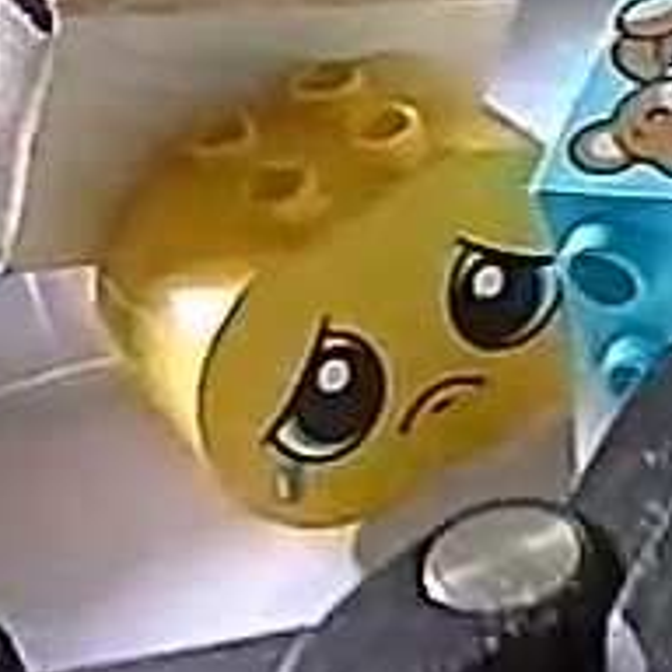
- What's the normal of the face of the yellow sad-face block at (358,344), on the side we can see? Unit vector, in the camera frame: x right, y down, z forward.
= (0.46, 0.38, -0.80)
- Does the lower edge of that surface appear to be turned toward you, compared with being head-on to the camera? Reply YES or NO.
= NO
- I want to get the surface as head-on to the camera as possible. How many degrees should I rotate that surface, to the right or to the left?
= turn it 30° to the left
